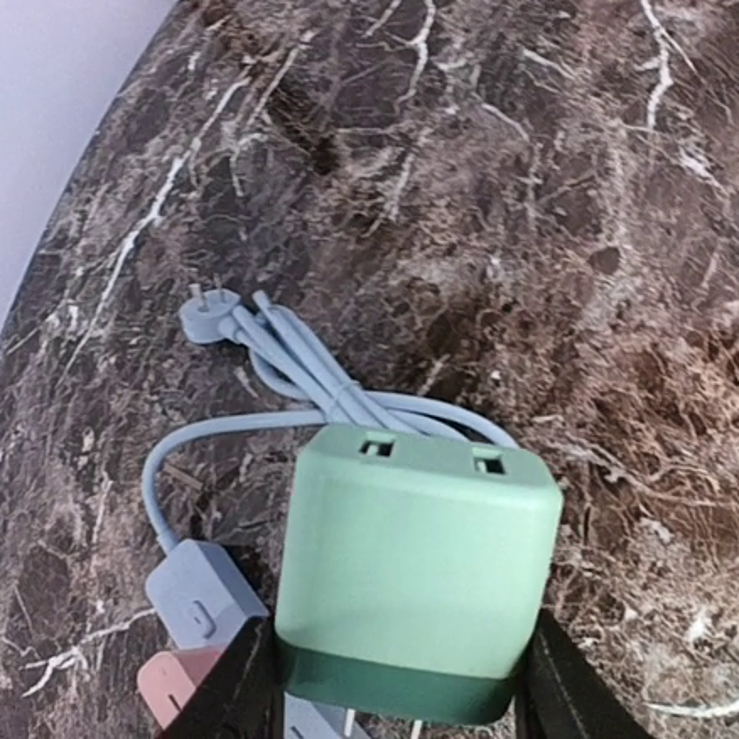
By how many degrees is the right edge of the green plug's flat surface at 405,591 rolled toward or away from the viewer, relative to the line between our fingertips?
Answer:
5 deg toward the viewer
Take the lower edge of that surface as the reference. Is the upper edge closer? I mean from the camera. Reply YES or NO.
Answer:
YES
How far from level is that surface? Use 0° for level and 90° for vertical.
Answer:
27 deg
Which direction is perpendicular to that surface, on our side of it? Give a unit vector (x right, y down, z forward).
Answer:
(-0.13, 0.08, -0.99)
